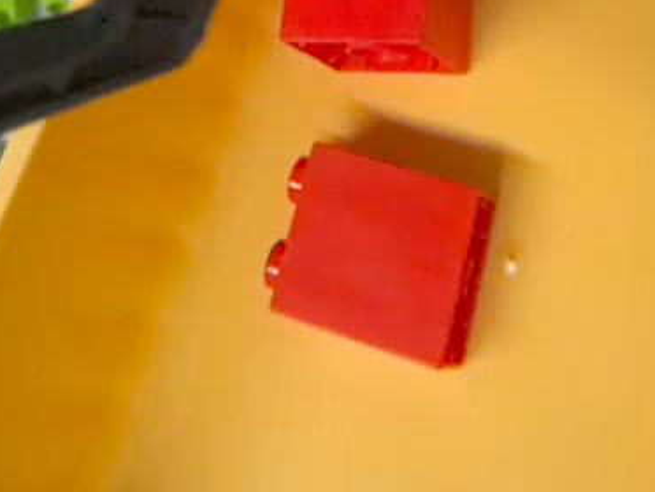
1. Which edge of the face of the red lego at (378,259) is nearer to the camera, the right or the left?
right
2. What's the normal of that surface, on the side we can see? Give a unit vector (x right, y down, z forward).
[-0.34, 0.01, -0.94]
